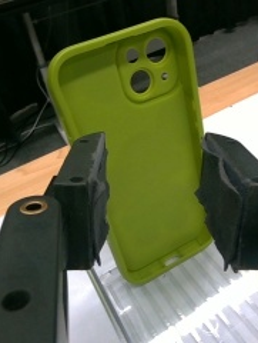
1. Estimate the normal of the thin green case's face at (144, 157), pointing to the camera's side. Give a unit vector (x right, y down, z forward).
[0.41, 0.36, -0.84]
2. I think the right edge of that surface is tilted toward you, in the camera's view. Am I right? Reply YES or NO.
NO
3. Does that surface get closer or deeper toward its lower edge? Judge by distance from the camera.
Deeper
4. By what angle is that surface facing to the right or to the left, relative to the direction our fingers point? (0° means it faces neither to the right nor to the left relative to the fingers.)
25° right
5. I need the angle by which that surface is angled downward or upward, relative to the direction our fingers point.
6° down
